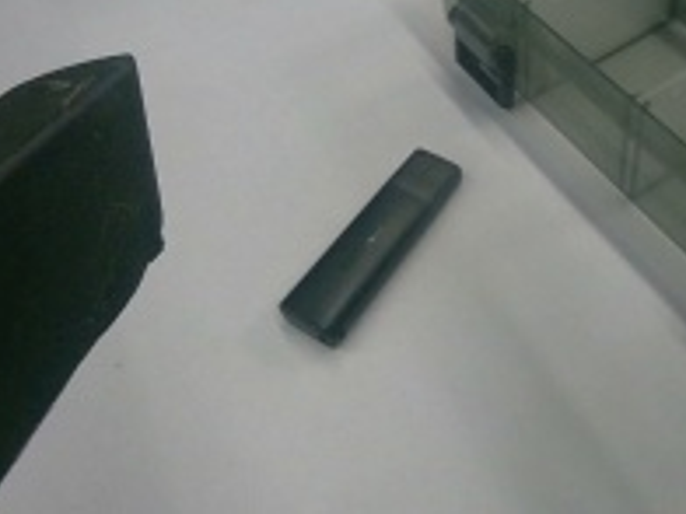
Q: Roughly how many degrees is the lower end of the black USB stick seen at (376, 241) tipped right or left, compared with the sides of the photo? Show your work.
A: Ends: lower (303, 331); upper (445, 156)
Result: left by 39 deg
